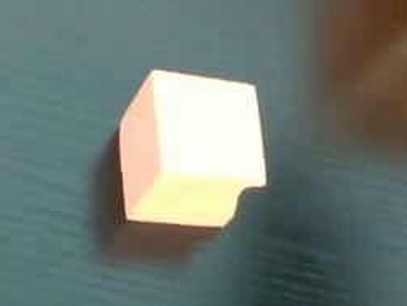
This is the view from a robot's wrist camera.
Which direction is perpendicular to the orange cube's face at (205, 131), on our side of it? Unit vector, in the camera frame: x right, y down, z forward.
(0.38, -0.47, -0.80)
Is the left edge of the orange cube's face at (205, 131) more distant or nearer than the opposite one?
Nearer
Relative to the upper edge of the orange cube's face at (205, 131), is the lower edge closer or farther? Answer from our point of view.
Closer
